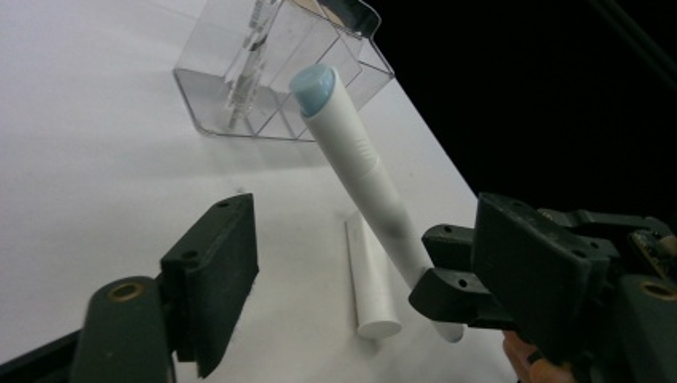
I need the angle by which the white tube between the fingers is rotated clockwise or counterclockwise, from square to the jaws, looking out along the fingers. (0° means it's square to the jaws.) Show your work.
Ends: lower (424, 281); upper (302, 70)
Axis, upper to lower (right, down, forward): (0.44, 0.65, 0.62)
Fingers: (0.00, -0.30, 0.95)
Result: Counterclockwise by 29°.
